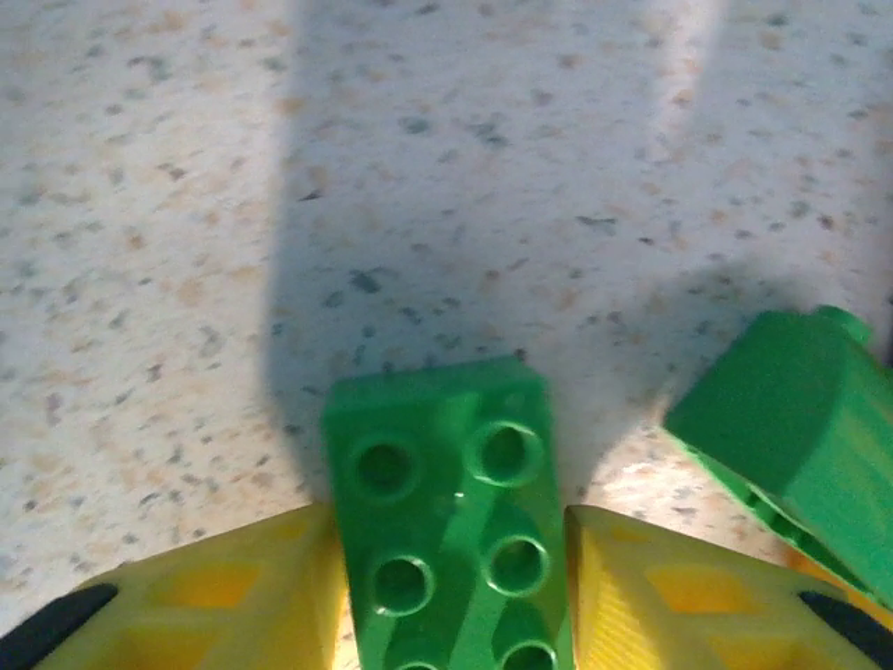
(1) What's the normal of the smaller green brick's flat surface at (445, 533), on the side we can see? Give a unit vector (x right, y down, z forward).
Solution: x=0.08, y=0.11, z=-0.99
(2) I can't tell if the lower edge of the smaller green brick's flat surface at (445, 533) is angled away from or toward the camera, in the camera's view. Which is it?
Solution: away from the camera
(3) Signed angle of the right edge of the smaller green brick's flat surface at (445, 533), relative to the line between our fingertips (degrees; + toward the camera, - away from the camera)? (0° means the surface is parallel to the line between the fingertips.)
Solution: -6
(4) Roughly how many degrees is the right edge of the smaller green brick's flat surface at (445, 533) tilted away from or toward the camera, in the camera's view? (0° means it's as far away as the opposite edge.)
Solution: away from the camera by 5 degrees
